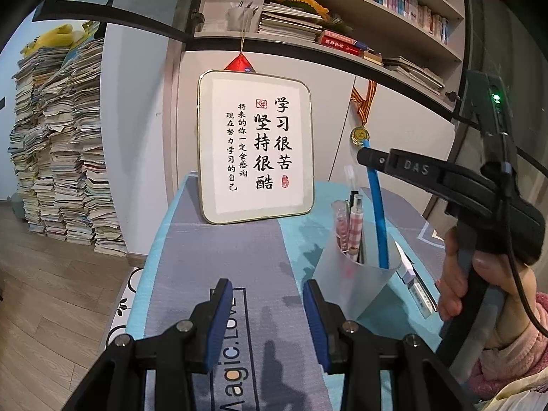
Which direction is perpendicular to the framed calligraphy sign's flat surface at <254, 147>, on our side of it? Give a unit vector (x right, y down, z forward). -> [0.43, 0.11, -0.90]
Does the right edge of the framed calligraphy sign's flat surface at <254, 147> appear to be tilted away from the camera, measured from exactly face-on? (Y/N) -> Y
